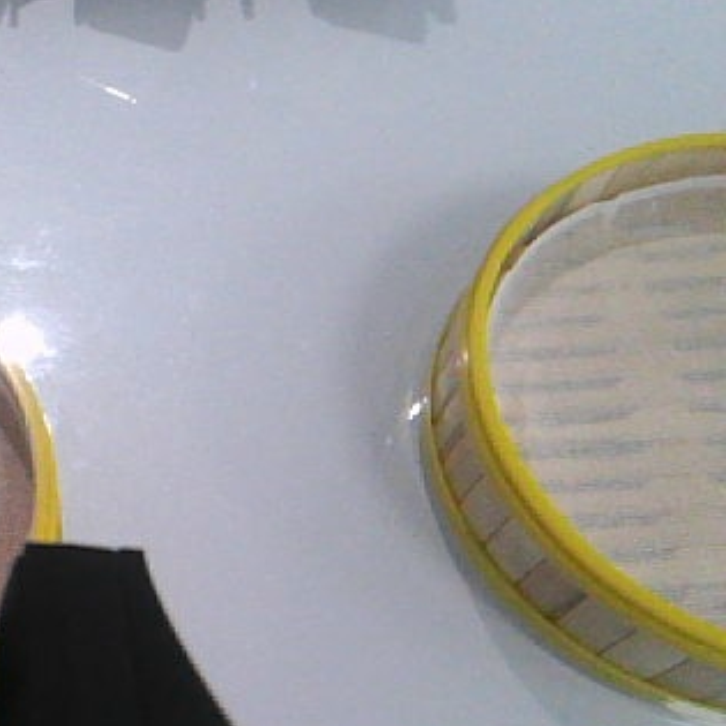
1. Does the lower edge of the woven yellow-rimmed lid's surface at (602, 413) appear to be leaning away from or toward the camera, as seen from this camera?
toward
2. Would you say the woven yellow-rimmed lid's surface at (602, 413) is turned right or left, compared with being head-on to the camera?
right
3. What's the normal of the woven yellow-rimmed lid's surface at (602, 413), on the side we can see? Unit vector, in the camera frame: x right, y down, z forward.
(0.20, -0.46, -0.87)
